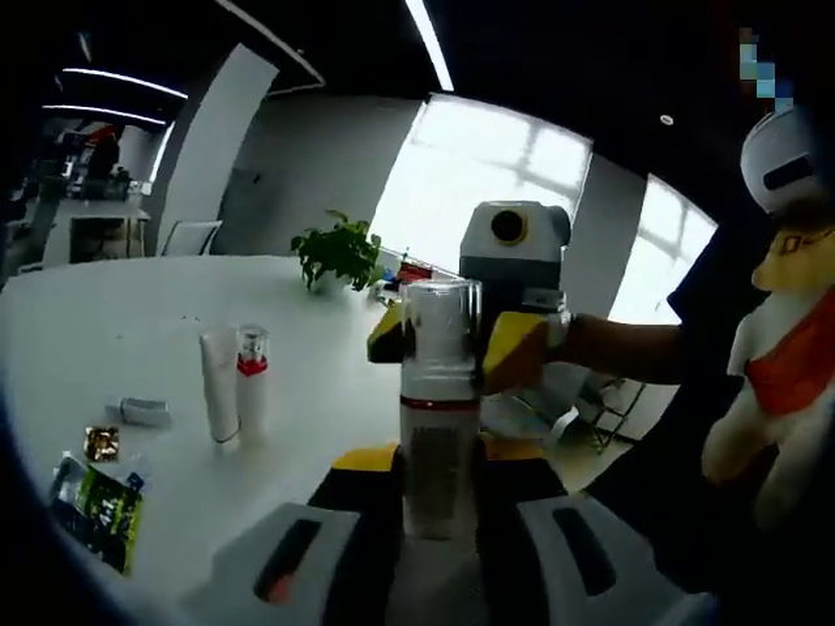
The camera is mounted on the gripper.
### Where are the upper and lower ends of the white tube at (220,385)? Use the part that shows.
(219,327) and (226,442)

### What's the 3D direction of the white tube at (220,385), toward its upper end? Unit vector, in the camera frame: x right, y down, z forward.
x=0.28, y=-0.93, z=-0.22

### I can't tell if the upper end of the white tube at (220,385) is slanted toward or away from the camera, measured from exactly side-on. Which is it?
toward

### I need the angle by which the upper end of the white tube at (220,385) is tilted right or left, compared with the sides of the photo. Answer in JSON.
{"direction": "left", "degrees": 4}

